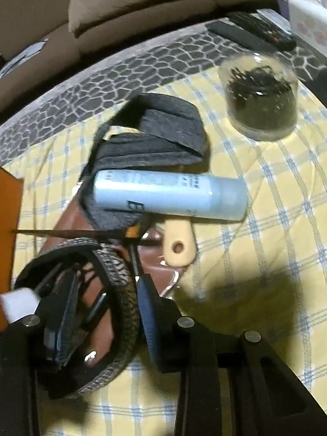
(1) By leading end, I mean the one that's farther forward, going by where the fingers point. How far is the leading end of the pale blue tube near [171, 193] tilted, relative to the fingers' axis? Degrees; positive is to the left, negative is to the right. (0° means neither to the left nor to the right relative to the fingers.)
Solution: 74
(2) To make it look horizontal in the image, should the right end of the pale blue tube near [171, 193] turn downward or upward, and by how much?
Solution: turn it up by 5 degrees
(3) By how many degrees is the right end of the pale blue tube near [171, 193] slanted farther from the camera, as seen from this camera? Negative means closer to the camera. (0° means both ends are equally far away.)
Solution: 1
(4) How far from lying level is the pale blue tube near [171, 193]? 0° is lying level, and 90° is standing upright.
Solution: 17 degrees
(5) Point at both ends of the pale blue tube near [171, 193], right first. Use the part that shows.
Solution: [247, 201] and [93, 188]
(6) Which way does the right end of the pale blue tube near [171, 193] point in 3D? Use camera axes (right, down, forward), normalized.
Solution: x=1.00, y=0.09, z=-0.01
